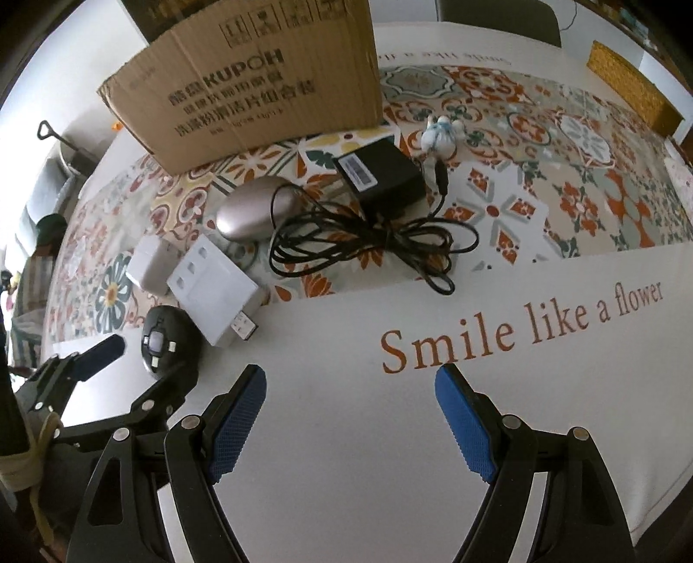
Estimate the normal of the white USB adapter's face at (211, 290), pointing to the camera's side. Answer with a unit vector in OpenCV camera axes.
[-0.18, -0.34, -0.92]
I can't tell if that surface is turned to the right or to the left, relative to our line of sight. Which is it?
left
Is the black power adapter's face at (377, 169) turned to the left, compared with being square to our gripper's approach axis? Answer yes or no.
yes
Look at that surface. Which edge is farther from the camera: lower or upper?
upper
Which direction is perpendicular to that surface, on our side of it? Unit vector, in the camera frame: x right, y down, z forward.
[-0.28, -0.42, -0.87]
